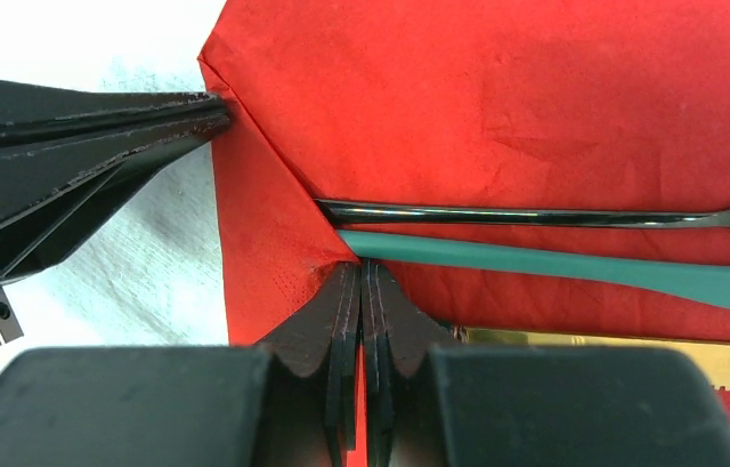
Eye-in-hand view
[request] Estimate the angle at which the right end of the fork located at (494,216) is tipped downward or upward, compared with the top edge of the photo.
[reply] 1° down
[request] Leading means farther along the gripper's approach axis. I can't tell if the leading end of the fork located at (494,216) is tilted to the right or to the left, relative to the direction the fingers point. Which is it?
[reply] Left
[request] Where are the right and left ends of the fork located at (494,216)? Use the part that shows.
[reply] (719,222) and (315,212)
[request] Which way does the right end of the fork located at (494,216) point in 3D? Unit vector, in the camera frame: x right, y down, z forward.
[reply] x=0.93, y=0.04, z=-0.37
